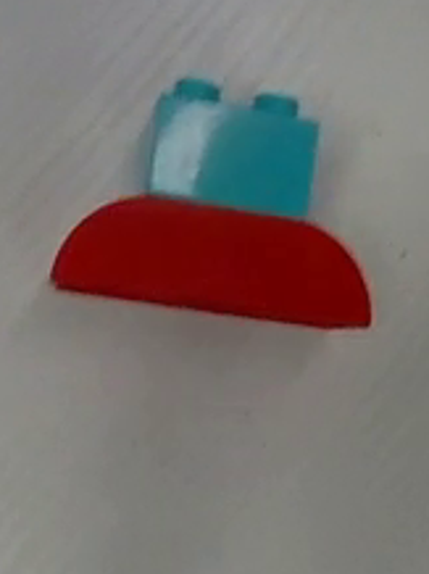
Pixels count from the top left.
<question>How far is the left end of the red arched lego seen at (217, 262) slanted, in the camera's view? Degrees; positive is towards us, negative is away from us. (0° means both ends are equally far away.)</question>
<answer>7</answer>
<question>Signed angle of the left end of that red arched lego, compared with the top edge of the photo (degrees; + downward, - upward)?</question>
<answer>-10</answer>
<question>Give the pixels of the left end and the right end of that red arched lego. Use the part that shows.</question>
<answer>(57, 235) and (375, 289)</answer>
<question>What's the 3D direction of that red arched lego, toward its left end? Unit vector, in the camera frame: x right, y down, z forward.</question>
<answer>x=-0.98, y=-0.16, z=-0.13</answer>
